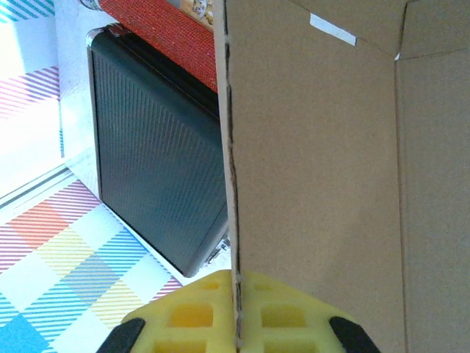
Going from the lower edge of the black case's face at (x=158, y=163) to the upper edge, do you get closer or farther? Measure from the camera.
Closer.
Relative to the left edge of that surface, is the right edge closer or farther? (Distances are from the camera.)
Closer.
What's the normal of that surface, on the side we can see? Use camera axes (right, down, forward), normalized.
(-0.55, 0.54, -0.63)
